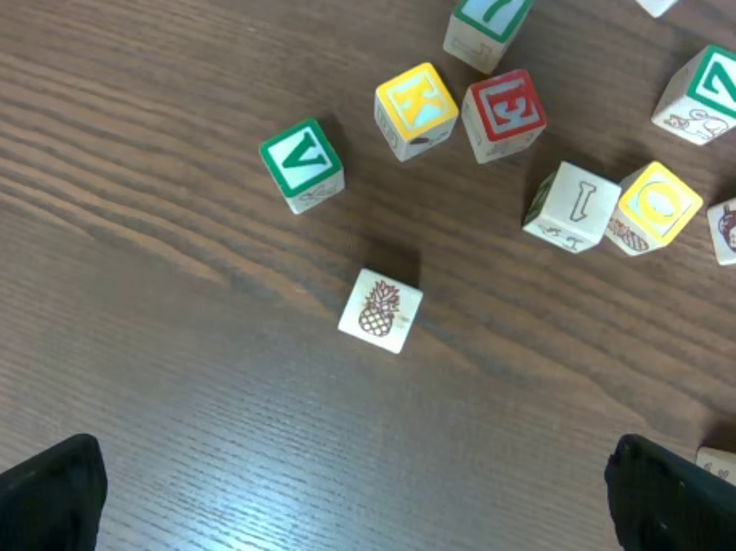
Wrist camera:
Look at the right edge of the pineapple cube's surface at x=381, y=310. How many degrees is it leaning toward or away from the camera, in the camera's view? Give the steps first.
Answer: Normal (right, down, forward): x=0.01, y=-0.11, z=-0.99
Result: 2 deg away from the camera
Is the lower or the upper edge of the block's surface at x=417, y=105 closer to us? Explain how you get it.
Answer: Normal (right, down, forward): x=0.02, y=-0.08, z=-1.00
Result: The lower edge
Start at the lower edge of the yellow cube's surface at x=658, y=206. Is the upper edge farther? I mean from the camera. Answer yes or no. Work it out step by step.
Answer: Normal (right, down, forward): x=0.01, y=-0.10, z=-1.00
Result: Yes
